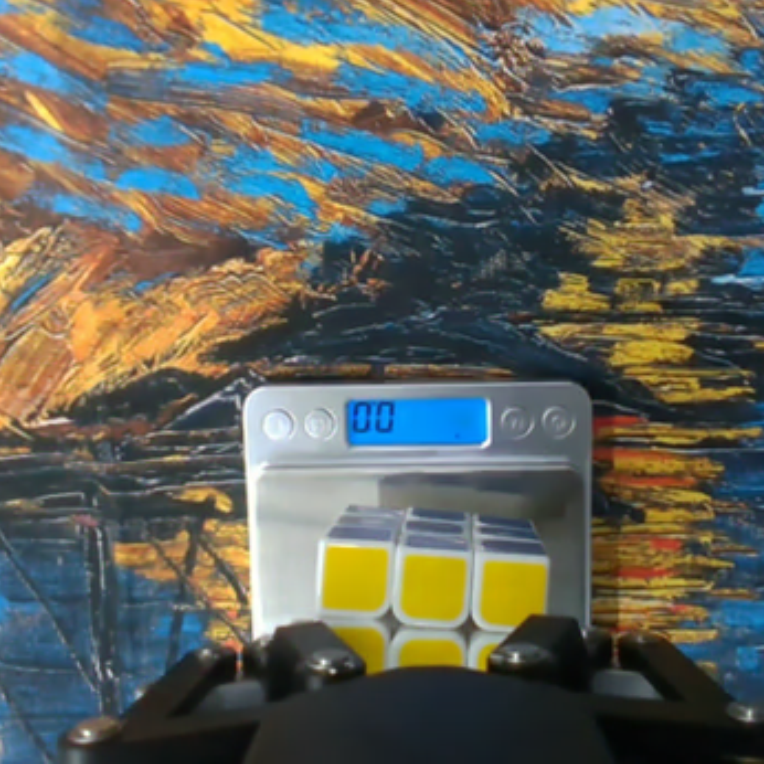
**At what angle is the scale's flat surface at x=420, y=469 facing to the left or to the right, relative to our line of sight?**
2 deg to the left

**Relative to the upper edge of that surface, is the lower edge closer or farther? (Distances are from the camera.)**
Farther

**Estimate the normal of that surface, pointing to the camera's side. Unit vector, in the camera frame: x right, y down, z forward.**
(-0.08, 0.11, -0.99)

